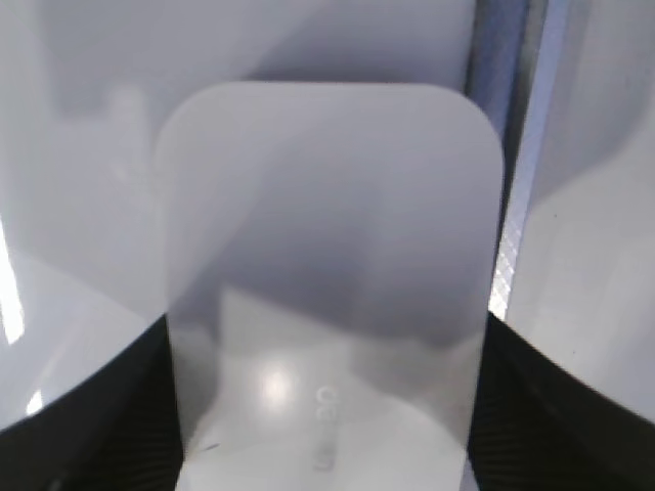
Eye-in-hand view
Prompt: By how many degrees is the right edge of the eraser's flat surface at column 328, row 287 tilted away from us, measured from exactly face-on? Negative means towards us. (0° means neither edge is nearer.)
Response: 1

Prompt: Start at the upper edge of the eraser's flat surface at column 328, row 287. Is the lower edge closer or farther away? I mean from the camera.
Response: farther away

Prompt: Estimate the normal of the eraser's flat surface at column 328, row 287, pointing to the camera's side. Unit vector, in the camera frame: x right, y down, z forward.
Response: (0.01, 0.29, -0.96)

